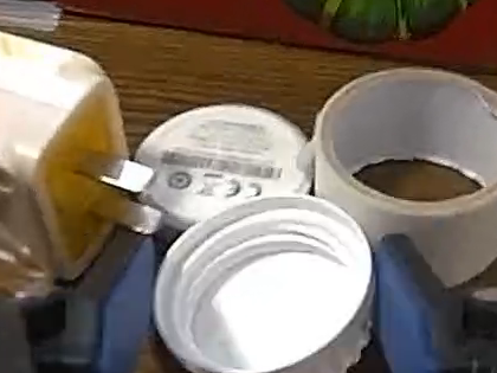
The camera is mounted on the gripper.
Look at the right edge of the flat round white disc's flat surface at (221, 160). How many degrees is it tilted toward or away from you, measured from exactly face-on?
toward by 6 deg
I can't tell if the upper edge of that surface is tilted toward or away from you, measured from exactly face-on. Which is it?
away
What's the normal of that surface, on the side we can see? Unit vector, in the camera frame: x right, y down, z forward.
[-0.05, -0.77, -0.64]
